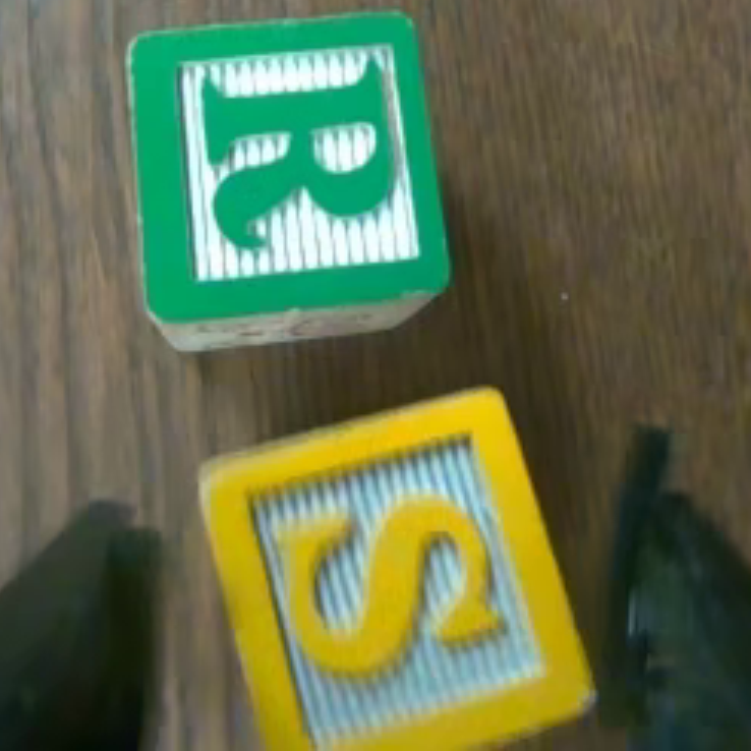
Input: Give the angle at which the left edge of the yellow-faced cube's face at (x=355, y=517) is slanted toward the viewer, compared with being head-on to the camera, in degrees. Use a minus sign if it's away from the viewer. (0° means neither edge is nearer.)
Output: 4
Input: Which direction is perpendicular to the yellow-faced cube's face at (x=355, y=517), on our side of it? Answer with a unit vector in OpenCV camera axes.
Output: (0.08, -0.15, -0.99)
